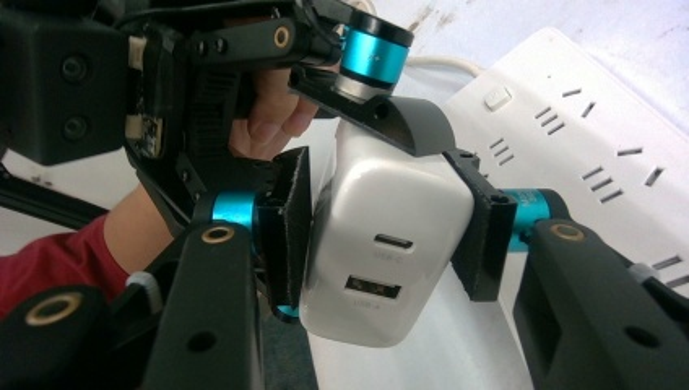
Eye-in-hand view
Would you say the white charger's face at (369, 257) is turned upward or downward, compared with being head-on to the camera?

Down

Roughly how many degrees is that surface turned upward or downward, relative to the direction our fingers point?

Down by 7 degrees

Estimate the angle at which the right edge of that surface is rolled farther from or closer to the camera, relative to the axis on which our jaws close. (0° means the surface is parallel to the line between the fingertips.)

Closer by 5 degrees

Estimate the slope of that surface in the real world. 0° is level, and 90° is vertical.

66 degrees

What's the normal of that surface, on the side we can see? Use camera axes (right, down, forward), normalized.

[-0.08, 0.41, -0.91]

